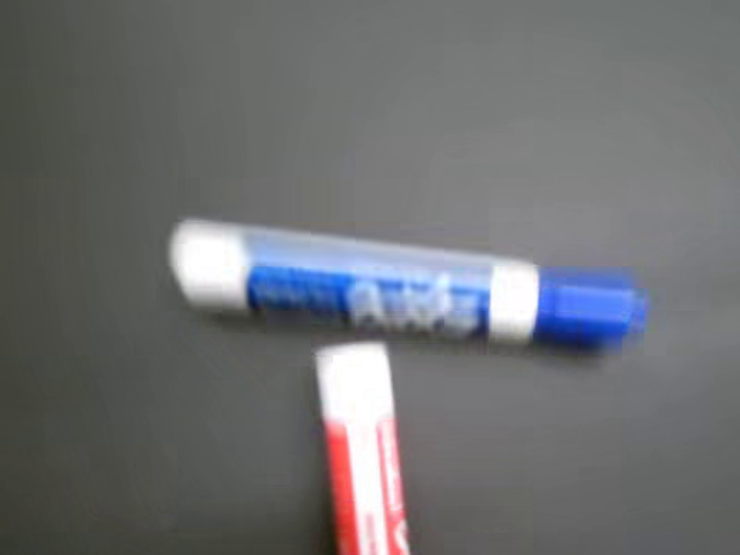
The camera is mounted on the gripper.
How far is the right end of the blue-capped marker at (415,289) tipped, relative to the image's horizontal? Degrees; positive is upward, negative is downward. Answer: -7
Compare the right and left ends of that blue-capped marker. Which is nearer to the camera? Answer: The right end.
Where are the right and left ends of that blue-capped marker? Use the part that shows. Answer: (644,317) and (169,259)
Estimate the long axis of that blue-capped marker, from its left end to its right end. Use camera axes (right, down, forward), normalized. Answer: x=0.97, y=0.11, z=-0.22
